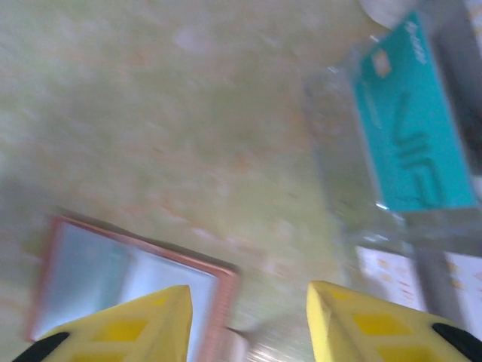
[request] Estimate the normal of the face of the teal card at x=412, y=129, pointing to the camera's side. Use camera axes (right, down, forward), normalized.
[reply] [-0.96, 0.17, -0.23]
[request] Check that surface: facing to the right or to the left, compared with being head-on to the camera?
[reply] Left.
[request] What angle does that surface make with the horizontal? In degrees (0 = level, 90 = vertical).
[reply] 64°.
